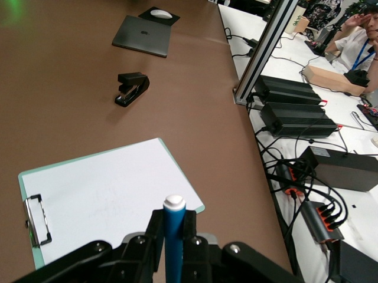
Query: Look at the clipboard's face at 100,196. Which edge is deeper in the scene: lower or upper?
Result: Upper.
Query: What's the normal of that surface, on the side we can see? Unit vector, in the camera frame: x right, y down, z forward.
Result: x=0.26, y=-0.67, z=-0.69
